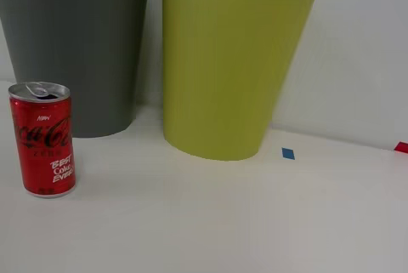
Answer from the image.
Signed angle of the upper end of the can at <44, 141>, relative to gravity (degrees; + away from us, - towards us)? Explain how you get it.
Ends: upper <40, 81>; lower <49, 197>
Axis, lower to upper (right, down, forward): x=0.17, y=-0.92, z=-0.36
Up: x=0.15, y=-0.91, z=-0.39
Result: 1

